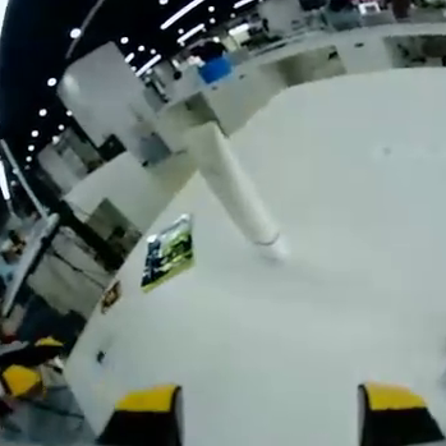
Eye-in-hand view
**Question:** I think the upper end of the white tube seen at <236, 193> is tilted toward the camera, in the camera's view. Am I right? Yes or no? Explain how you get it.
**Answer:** Ends: upper <192, 128>; lower <280, 259>
Axis, lower to upper (right, down, forward): x=-0.54, y=-0.70, z=-0.48
Result: yes

